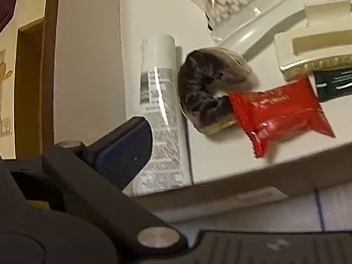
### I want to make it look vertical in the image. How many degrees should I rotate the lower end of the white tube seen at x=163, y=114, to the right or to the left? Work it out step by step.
Ends: lower x=175, y=193; upper x=154, y=34
Result: turn it 7° left

